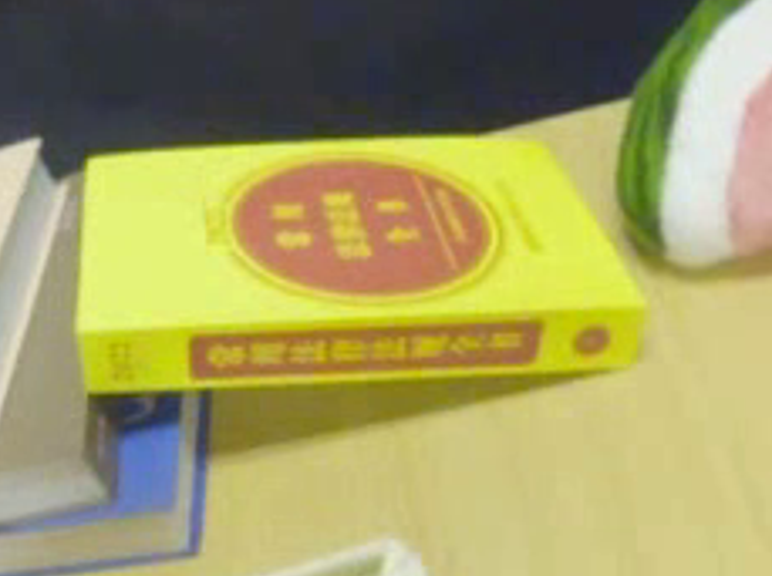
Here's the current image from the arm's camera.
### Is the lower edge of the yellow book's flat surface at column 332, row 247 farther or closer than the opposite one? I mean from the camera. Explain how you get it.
Normal (right, down, forward): x=0.06, y=-0.78, z=-0.62
Result: Closer

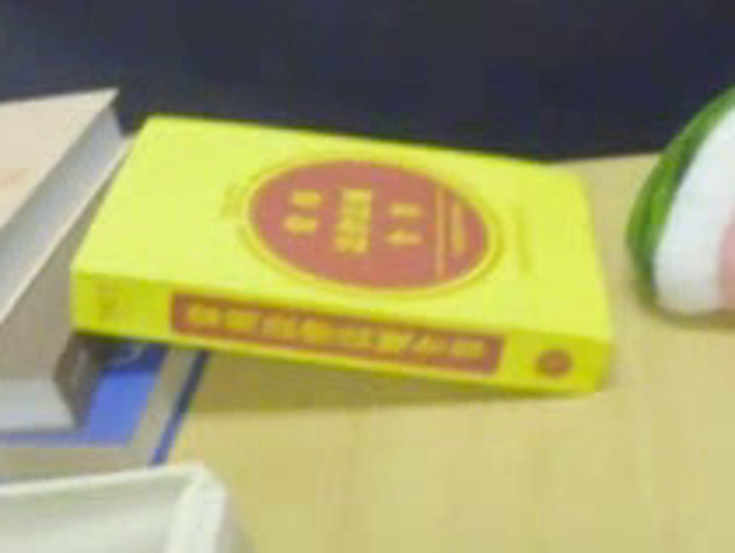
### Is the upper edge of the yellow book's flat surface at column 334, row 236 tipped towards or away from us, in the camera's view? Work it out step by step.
Normal (right, down, forward): x=0.11, y=-0.77, z=-0.63
Result: Away

